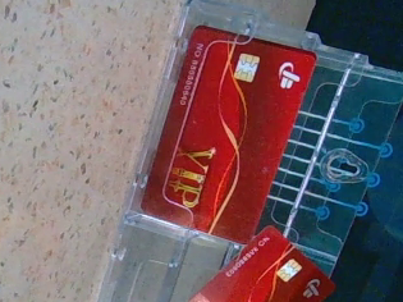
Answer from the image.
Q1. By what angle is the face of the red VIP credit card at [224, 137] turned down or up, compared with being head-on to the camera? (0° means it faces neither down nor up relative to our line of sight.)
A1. down by 1 deg

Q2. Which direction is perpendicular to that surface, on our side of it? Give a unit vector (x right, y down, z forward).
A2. [-0.03, 0.05, -1.00]

